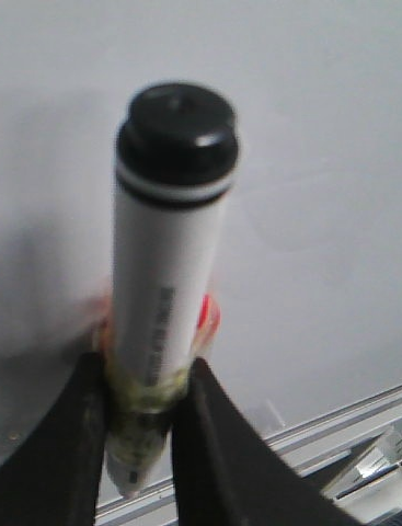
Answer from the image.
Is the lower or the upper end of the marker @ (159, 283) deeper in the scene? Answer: Lower.
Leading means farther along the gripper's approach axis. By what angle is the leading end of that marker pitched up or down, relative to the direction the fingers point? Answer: Down by 67 degrees.
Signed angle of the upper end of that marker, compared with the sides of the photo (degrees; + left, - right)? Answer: -7
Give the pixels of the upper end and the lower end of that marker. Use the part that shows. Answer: (184, 83) and (132, 495)
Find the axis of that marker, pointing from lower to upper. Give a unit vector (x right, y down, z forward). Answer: (0.14, -0.69, -0.71)
